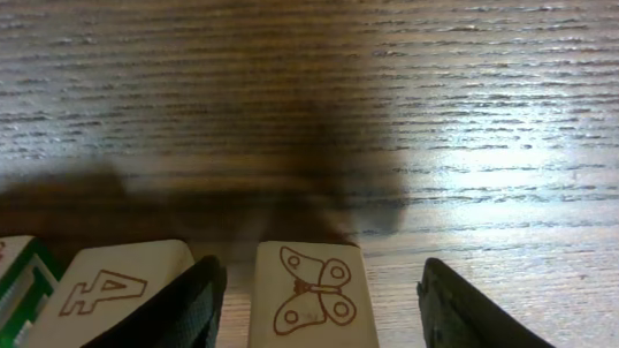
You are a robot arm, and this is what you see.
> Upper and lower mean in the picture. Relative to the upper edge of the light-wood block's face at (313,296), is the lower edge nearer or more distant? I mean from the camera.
nearer
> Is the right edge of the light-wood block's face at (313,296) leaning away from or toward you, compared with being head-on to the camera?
away
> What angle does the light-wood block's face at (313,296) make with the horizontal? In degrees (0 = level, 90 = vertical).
90°
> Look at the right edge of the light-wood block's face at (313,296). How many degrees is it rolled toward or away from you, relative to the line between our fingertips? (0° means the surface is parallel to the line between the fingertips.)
9° away
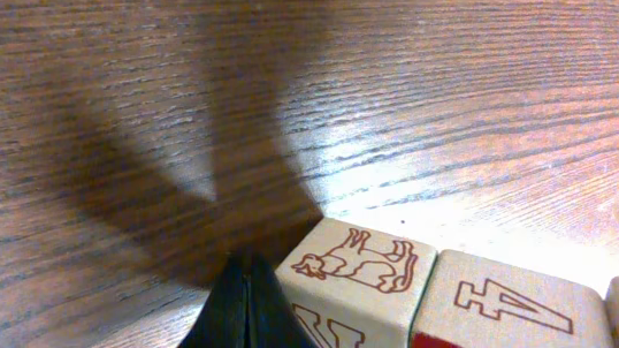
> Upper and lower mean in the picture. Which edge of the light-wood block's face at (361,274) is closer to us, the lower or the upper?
lower
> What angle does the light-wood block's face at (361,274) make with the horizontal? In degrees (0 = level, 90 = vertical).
86°
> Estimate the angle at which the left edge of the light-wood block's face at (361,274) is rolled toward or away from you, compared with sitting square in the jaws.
7° away
